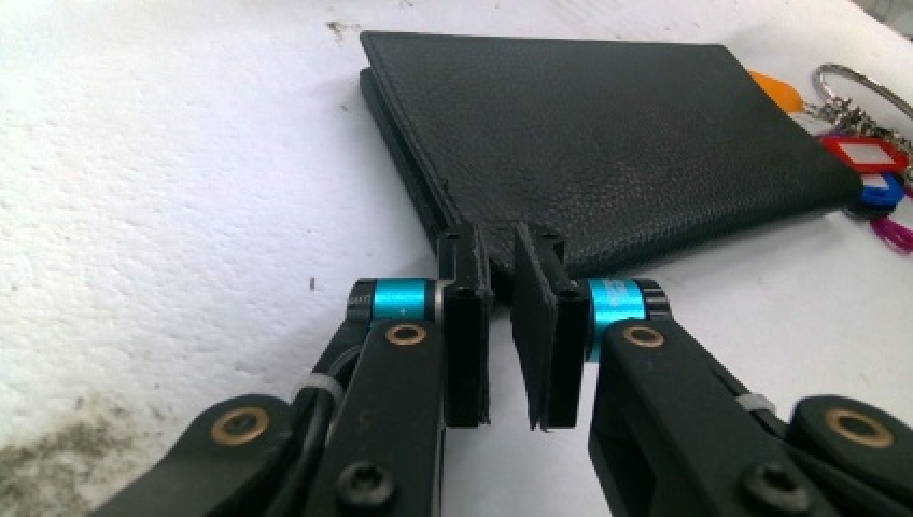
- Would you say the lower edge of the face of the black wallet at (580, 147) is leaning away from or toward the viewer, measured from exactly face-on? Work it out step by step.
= Normal (right, down, forward): (0.24, -0.55, -0.80)
Result: toward
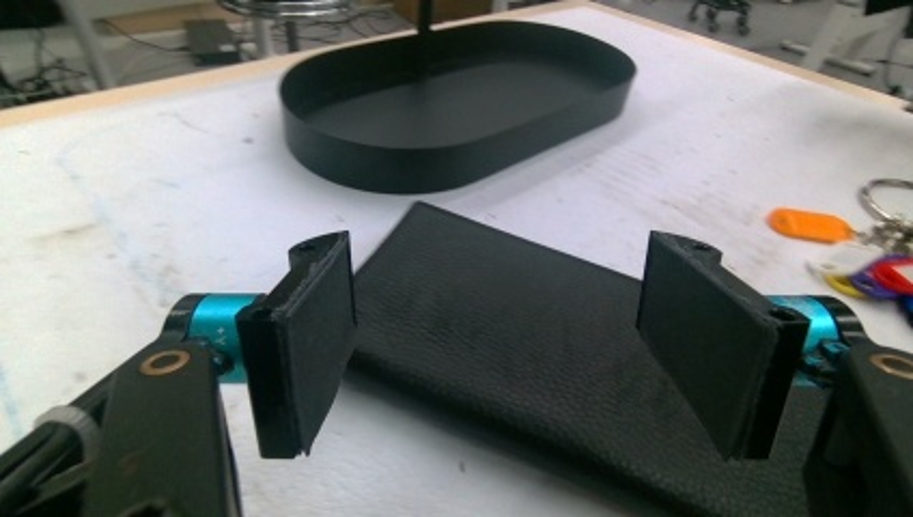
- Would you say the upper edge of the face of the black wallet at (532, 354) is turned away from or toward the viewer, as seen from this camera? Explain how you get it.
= Normal (right, down, forward): (0.10, -0.72, -0.68)
Result: away
